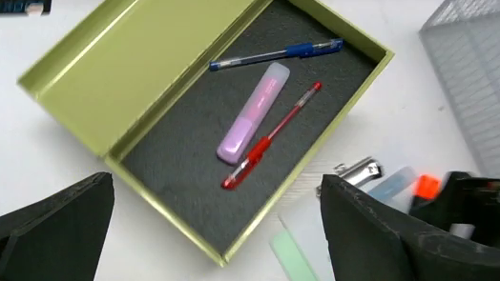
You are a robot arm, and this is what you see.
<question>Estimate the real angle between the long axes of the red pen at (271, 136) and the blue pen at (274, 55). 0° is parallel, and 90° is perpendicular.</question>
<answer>40°.</answer>
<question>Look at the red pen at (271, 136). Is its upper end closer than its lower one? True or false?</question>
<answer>False.</answer>
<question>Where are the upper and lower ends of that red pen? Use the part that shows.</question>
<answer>(319, 81) and (225, 189)</answer>
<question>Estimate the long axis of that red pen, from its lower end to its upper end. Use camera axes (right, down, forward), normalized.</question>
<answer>x=0.64, y=-0.72, z=0.28</answer>
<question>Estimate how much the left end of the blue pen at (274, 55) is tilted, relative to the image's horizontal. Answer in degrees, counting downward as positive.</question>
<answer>9</answer>
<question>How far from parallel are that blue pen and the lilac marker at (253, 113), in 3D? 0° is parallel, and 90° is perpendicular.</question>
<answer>51°.</answer>
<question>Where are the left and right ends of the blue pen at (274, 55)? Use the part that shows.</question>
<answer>(209, 66) and (343, 44)</answer>
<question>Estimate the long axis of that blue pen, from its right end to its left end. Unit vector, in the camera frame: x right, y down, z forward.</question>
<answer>x=-0.98, y=0.17, z=-0.07</answer>
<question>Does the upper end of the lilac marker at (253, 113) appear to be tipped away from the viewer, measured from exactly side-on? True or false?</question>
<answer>True.</answer>
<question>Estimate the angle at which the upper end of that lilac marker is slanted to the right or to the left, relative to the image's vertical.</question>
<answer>Right by 31°.</answer>
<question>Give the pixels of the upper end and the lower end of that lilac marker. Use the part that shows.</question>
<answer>(282, 65) and (224, 161)</answer>
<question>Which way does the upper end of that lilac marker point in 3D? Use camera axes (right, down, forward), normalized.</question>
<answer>x=0.48, y=-0.81, z=0.34</answer>
